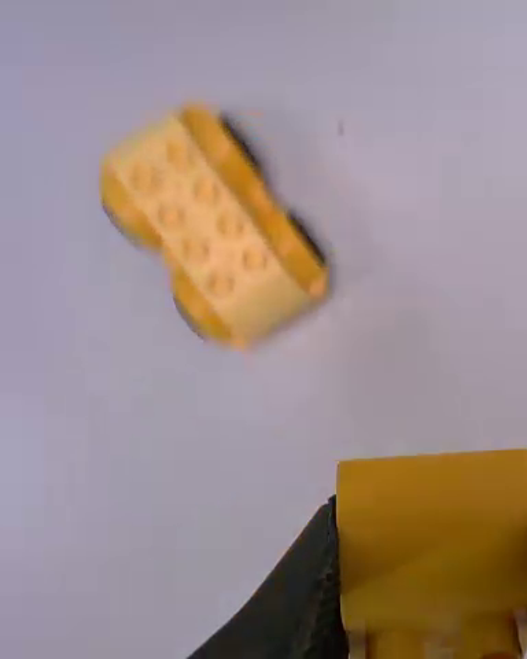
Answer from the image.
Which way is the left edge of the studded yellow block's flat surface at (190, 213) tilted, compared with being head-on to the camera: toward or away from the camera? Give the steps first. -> Normal (right, down, forward): [-0.20, 0.04, -0.98]
Result: away
